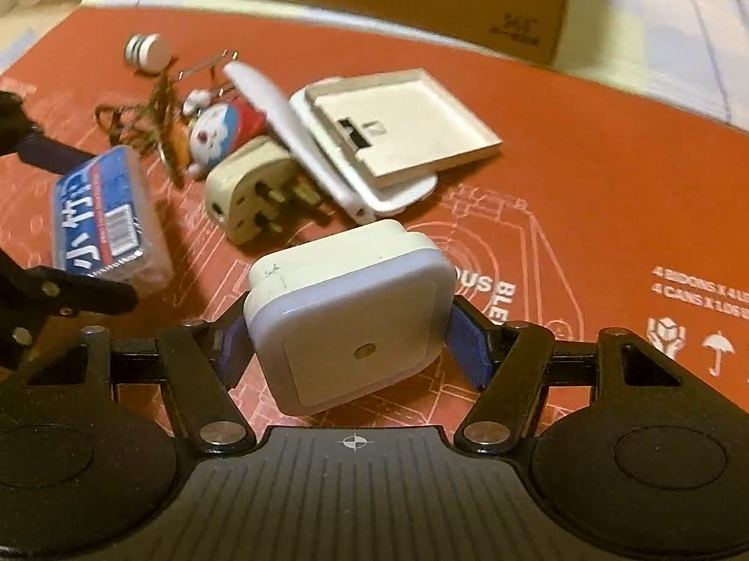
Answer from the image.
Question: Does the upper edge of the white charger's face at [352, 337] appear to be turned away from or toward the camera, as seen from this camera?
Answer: toward

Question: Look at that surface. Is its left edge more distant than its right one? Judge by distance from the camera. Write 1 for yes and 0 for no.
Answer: 0

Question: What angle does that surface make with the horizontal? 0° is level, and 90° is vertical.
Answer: 72 deg

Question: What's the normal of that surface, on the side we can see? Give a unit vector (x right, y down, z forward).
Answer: [0.39, 0.64, -0.66]

